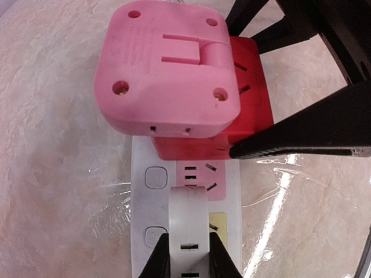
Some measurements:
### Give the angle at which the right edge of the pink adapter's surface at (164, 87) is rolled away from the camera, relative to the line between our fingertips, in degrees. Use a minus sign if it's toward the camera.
11

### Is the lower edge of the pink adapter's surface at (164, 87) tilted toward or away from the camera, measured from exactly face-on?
toward

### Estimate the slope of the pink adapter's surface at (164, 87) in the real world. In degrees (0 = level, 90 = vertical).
10 deg

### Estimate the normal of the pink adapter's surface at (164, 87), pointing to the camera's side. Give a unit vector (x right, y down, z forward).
(0.18, -0.27, -0.95)

